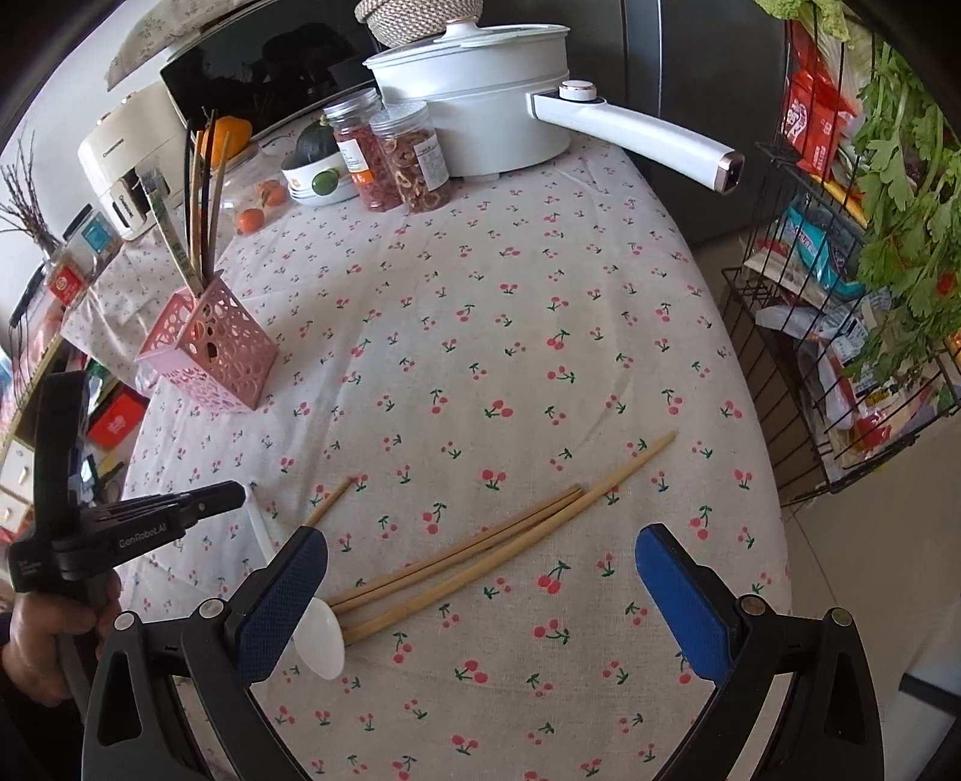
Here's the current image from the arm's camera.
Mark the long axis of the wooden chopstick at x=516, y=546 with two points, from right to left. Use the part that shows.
x=676, y=432 and x=343, y=640
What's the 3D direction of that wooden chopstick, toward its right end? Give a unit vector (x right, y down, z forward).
x=0.85, y=-0.51, z=0.14
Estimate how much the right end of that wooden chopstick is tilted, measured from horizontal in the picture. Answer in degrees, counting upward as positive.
32
